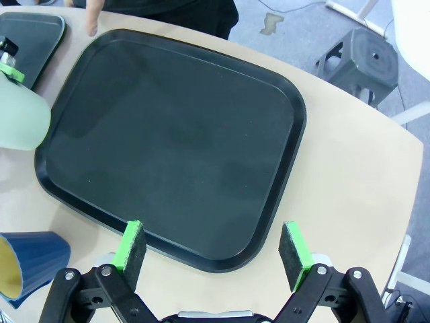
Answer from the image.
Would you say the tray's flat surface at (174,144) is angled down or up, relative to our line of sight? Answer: up
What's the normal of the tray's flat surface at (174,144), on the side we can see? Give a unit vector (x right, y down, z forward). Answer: [-0.01, -0.13, -0.99]
